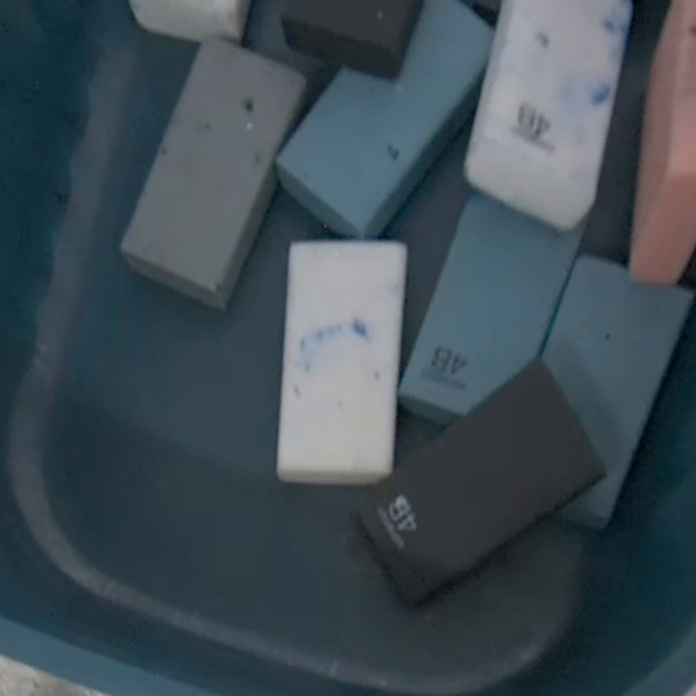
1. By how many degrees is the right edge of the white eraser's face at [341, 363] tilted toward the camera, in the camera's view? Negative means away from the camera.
5
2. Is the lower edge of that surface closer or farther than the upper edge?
closer
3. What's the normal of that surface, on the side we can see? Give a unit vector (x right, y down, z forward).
x=-0.08, y=-0.35, z=-0.93
